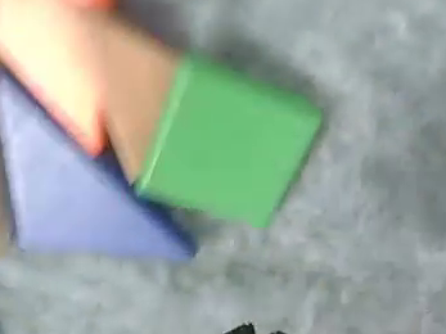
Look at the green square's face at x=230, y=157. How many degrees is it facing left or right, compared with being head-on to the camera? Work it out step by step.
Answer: Normal (right, down, forward): x=0.05, y=0.46, z=-0.89
Result: 4 degrees right
